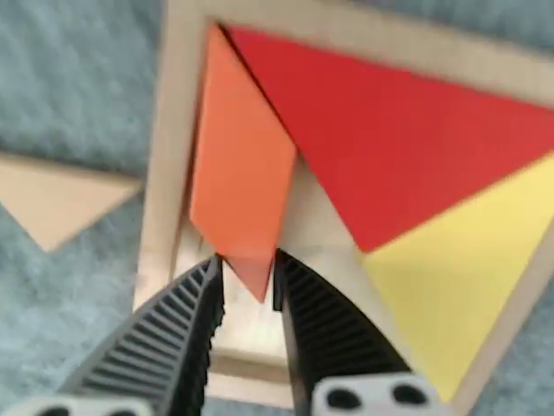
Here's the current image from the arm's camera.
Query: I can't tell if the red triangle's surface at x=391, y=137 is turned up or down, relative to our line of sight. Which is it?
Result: down
